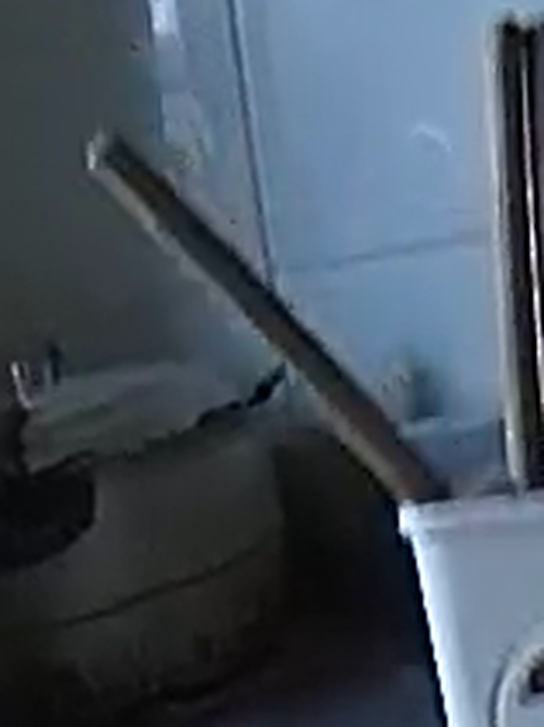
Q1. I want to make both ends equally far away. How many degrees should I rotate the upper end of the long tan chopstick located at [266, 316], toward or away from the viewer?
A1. Turn it 3° away from the viewer

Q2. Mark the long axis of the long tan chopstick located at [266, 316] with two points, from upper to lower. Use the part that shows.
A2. [94, 136] and [436, 503]

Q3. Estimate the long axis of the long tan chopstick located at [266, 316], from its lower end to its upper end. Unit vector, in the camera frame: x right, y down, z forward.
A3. [-0.66, -0.75, -0.08]

